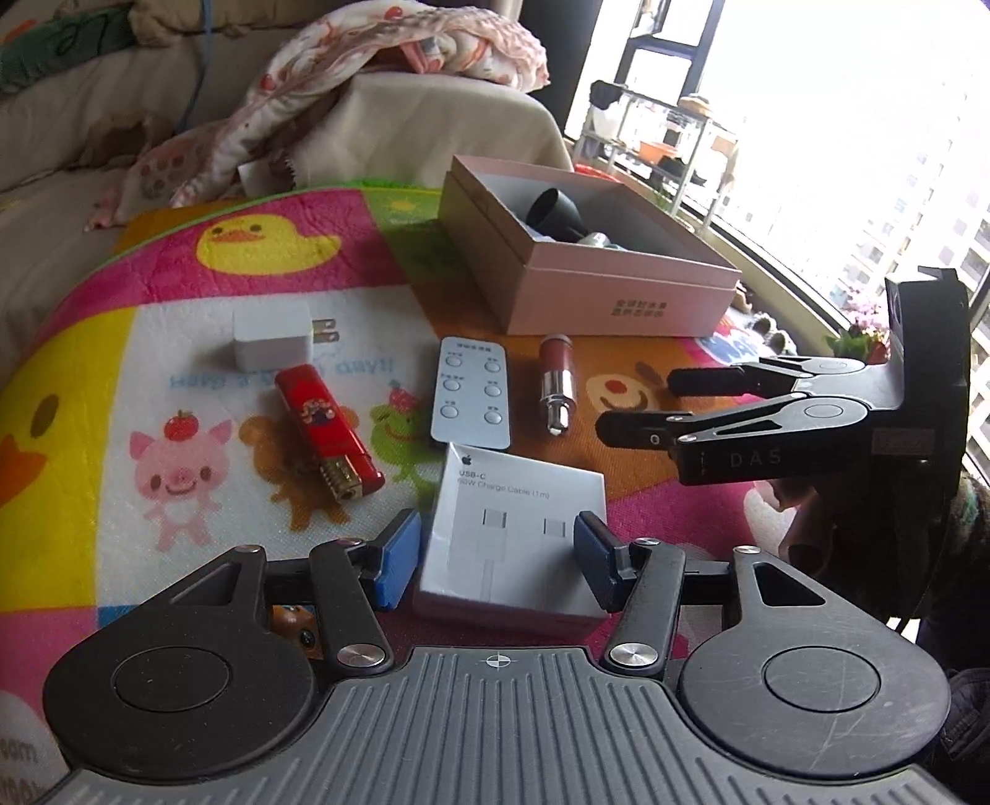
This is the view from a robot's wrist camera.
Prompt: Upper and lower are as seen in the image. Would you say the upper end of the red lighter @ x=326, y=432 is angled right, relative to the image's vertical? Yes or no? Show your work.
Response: Ends: upper x=290, y=365; lower x=365, y=497
Result: No

